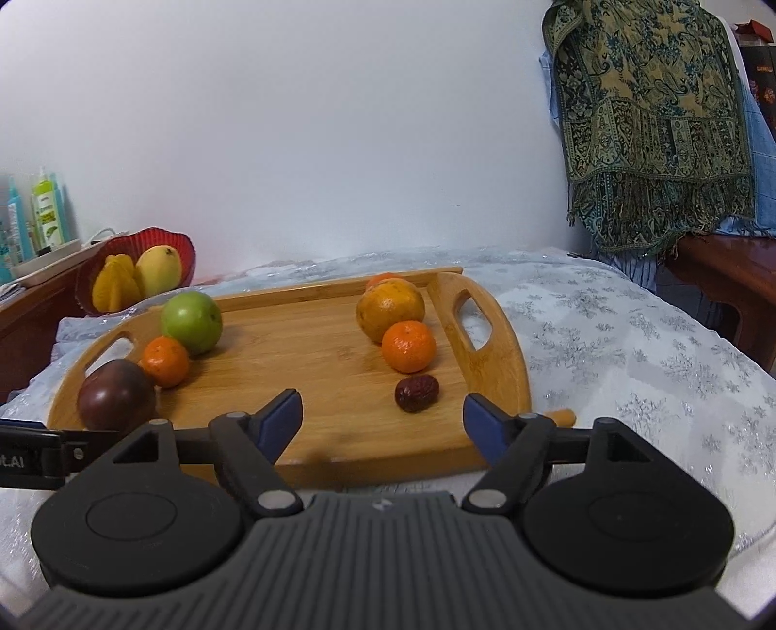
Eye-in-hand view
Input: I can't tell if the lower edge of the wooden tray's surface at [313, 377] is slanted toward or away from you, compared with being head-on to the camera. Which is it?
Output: toward
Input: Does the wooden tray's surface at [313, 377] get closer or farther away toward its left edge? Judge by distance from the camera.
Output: farther away
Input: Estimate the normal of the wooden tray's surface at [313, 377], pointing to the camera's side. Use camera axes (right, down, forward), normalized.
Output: x=-0.10, y=-0.90, z=-0.44
